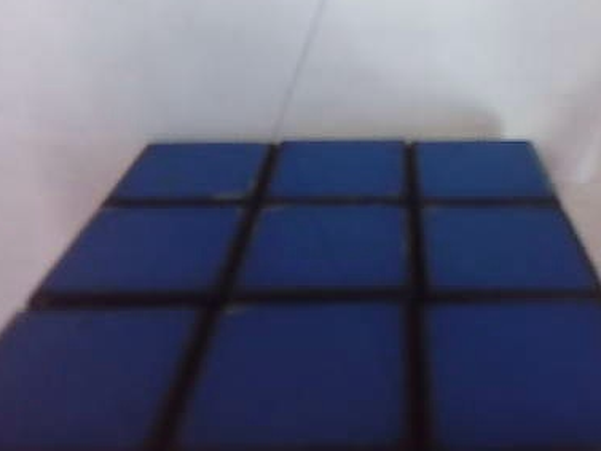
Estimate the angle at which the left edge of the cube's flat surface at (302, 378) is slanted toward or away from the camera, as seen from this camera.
away from the camera by 3°
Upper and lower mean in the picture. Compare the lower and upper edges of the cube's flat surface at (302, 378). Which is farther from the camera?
the upper edge
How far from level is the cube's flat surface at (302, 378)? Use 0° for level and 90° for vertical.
87°
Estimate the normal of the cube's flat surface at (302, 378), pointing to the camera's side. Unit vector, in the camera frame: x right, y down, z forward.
(-0.03, -0.83, -0.56)
